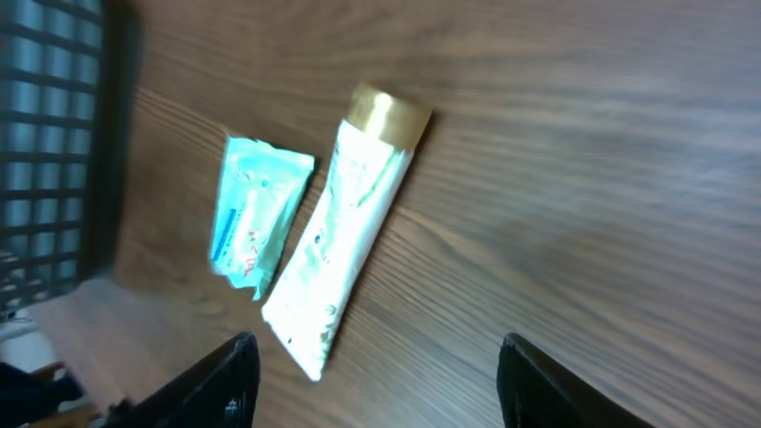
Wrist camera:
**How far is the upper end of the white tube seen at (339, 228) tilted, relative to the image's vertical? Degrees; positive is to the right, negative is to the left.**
24

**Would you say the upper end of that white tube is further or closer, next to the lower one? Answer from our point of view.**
closer

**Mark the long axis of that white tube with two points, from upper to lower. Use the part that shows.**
(398, 95) and (278, 368)

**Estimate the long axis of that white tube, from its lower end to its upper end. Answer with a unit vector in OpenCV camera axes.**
(0.40, -0.82, -0.42)

